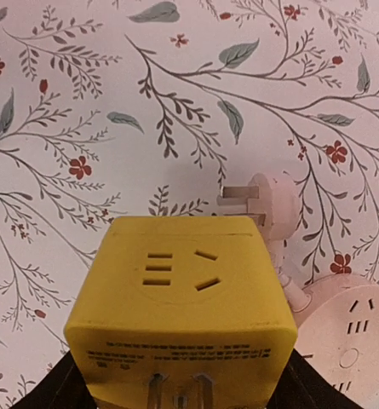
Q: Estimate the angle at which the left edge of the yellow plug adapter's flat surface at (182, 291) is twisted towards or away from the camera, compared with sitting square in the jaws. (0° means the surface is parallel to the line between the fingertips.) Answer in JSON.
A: {"direction": "towards", "degrees": 1}
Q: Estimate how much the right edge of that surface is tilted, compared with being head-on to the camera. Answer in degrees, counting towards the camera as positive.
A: -1
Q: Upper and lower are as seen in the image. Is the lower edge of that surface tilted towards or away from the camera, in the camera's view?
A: towards
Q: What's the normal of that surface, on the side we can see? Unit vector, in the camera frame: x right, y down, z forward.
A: (0.02, -0.89, -0.45)
